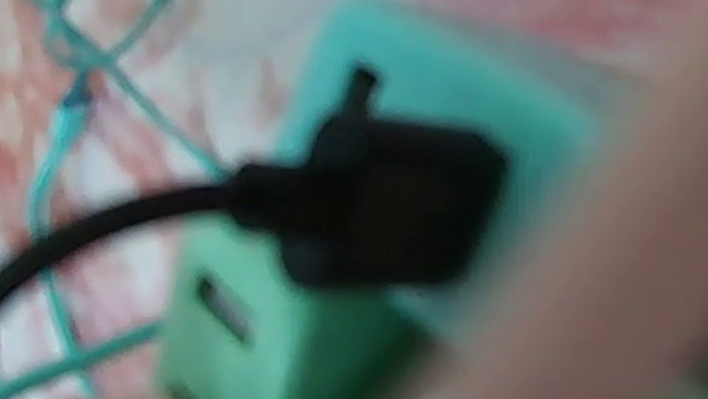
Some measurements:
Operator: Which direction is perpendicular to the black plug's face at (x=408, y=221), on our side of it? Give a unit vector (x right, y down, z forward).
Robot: (0.36, 0.40, -0.84)
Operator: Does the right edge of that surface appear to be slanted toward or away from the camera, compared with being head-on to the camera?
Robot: Away from the camera.
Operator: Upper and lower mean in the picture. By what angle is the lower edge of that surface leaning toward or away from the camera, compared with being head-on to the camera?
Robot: 27° away from the camera.
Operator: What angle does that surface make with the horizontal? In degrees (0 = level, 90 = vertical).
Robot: 76°.
